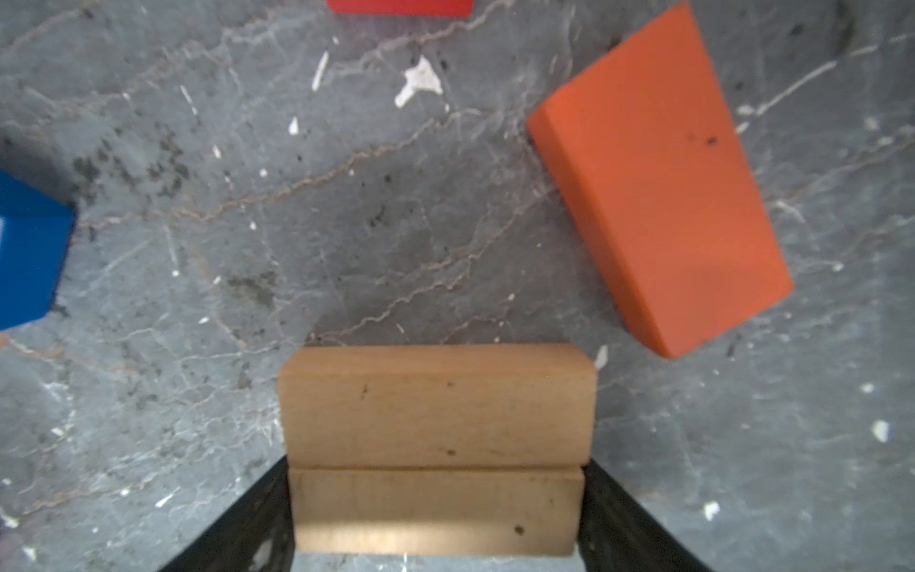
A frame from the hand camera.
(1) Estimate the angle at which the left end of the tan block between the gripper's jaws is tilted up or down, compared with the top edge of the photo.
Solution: 0°
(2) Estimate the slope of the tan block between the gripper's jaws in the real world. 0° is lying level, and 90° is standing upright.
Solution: 0°
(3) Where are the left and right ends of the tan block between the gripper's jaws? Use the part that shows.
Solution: 279,515 and 591,513
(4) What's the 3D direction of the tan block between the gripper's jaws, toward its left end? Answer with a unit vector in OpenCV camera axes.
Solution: [-1.00, 0.02, -0.04]
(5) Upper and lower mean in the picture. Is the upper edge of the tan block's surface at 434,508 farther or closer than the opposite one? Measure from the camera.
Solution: Closer
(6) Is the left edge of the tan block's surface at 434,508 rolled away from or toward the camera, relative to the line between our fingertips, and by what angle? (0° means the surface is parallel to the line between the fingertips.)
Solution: 2° away
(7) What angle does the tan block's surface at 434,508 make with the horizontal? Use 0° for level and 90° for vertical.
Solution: 2°
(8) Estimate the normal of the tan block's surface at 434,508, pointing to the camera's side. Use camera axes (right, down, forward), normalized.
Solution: [0.04, 0.20, -0.98]
